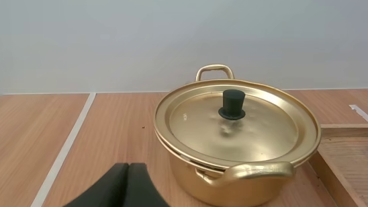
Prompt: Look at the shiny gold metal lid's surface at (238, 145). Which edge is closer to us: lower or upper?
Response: the lower edge

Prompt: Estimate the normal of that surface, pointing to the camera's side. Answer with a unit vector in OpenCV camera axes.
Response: (0.02, -0.86, -0.52)

